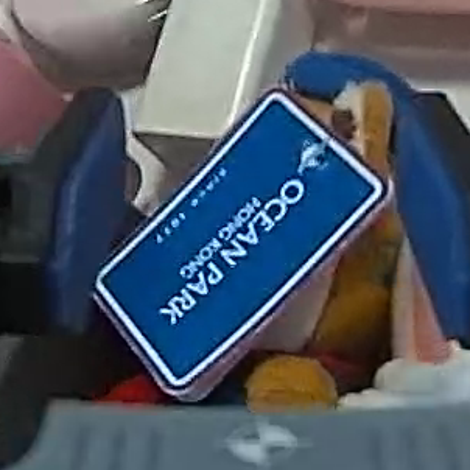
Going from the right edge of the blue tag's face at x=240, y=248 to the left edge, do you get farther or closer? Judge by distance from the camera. farther
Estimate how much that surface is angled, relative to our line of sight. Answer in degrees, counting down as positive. -21
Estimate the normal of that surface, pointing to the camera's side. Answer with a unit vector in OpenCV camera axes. (-0.46, -0.33, -0.82)
